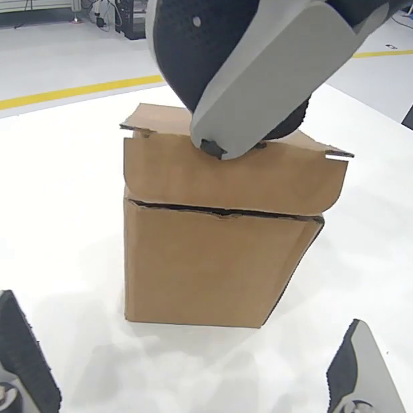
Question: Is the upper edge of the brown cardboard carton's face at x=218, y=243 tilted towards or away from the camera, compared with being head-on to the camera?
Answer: Towards

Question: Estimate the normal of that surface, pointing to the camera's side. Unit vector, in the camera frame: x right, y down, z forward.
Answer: [0.07, 0.53, -0.84]

